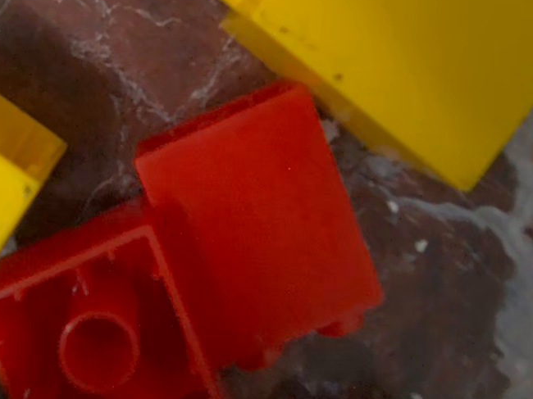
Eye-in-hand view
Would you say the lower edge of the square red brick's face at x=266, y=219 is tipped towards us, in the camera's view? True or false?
false
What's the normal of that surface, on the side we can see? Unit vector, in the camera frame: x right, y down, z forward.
(0.21, 0.28, -0.94)
